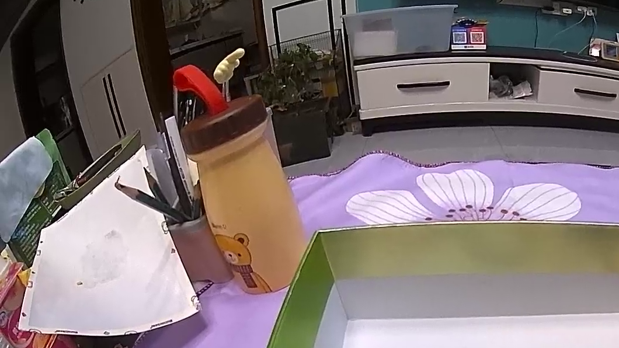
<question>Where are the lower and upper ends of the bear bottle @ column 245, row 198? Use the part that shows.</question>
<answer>column 280, row 289 and column 219, row 106</answer>
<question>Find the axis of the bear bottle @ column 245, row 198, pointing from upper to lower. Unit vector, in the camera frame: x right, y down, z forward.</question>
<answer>(0.25, 0.92, 0.31)</answer>
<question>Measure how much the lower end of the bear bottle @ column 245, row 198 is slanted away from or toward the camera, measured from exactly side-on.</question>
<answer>Away from the camera by 19 degrees</answer>
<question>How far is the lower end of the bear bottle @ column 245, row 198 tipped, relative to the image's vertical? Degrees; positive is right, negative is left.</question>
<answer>19</answer>
